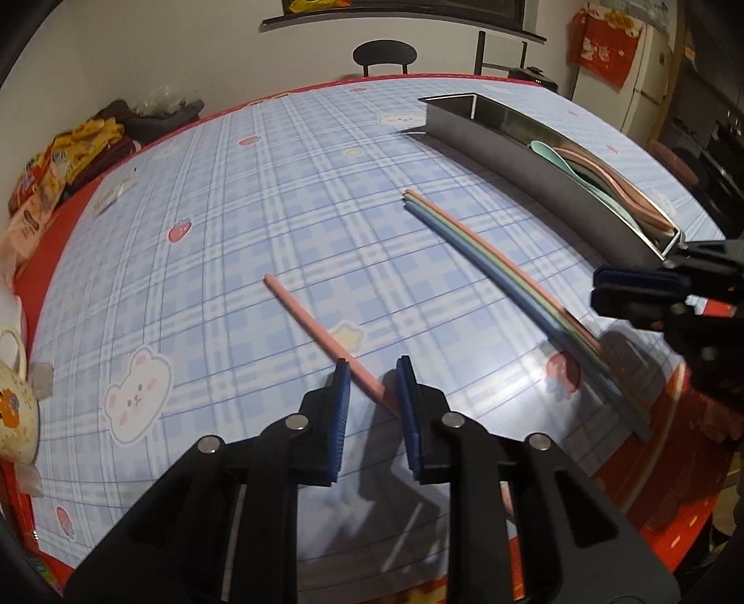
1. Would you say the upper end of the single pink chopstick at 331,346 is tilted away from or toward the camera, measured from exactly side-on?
away
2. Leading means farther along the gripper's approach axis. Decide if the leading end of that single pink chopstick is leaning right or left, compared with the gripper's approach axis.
left
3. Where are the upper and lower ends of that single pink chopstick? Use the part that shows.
264,275 and 401,413
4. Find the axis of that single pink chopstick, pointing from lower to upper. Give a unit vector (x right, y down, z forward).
x=-0.70, y=-0.58, z=0.41
